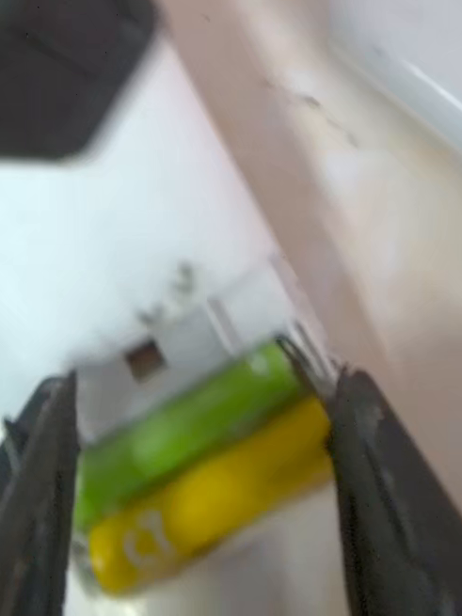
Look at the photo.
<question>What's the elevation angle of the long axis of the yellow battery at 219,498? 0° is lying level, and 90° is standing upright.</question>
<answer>3°</answer>
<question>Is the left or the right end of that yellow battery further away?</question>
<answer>left</answer>
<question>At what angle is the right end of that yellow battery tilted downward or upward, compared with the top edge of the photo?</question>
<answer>31° up</answer>
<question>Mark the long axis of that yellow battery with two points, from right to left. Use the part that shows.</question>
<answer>333,428 and 94,574</answer>
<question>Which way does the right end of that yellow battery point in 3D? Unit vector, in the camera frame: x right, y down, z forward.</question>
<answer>(0.87, -0.47, -0.12)</answer>
